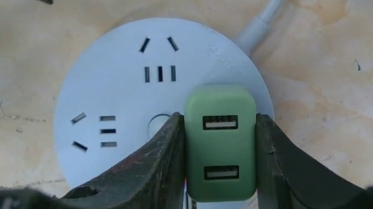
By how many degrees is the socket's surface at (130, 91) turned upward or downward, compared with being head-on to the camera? Down by 3°.
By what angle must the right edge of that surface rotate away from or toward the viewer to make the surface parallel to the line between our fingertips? 0°.
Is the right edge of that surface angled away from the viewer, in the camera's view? No.
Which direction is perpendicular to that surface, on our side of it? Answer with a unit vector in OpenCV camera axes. [-0.13, 0.09, -0.99]
